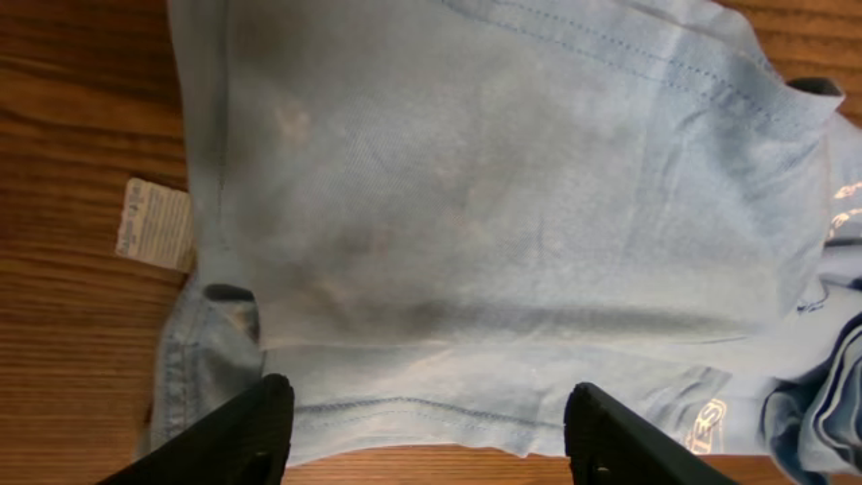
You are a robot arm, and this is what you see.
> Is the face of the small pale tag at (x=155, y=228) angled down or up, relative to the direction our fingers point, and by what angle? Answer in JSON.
{"direction": "none", "degrees": 0}
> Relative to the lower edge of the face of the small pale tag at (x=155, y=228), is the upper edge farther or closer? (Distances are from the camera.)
Closer.
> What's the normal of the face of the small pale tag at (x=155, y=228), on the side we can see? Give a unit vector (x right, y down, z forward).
[0.20, 0.43, -0.88]
